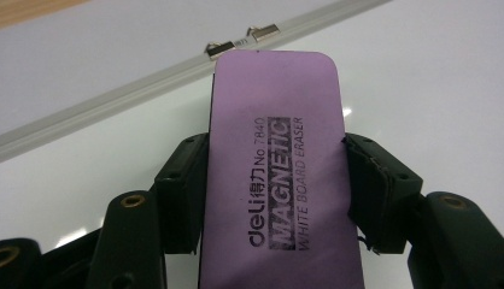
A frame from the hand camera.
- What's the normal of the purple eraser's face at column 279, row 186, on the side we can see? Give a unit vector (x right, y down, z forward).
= x=0.04, y=-0.37, z=-0.93
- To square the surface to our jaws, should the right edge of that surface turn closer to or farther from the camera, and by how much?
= Turn it closer to the camera by 2 degrees.
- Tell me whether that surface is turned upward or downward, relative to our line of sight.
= Up.
